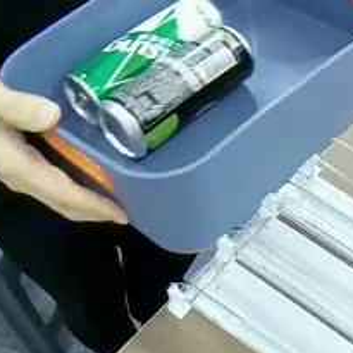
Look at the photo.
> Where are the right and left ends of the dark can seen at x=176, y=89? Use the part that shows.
x=246, y=41 and x=108, y=139
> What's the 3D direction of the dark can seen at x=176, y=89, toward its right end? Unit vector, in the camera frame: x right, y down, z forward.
x=0.73, y=-0.60, z=0.33
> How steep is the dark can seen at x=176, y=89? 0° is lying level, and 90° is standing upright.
1 degree.
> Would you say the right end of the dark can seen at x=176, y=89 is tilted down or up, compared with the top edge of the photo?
Up.
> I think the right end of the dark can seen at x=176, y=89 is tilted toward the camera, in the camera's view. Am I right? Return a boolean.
False
